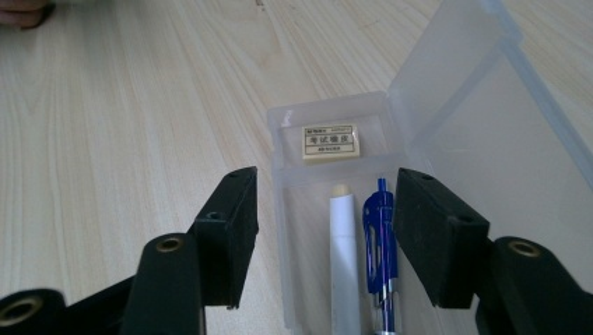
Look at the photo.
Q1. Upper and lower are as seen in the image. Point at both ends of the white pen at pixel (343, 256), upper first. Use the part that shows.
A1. (340, 187) and (346, 334)

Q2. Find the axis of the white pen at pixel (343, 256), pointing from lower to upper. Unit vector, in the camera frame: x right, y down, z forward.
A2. (0.01, -0.93, 0.37)

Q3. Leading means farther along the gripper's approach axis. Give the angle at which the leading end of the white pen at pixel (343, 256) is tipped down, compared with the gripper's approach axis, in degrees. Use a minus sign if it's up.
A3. -50

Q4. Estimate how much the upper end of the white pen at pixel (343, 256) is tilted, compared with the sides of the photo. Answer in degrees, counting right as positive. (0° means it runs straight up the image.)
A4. -3

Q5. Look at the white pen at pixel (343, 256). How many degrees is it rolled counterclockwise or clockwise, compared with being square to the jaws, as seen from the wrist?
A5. 0 degrees

